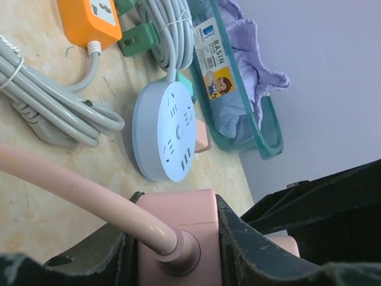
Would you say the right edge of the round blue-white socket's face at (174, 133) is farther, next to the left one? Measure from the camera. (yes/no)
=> Yes
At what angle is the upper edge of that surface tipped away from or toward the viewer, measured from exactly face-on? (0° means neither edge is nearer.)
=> 2 degrees away from the viewer
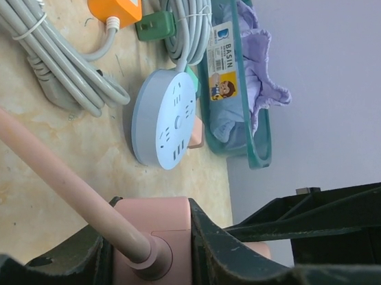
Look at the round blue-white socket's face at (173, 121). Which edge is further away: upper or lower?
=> The lower edge
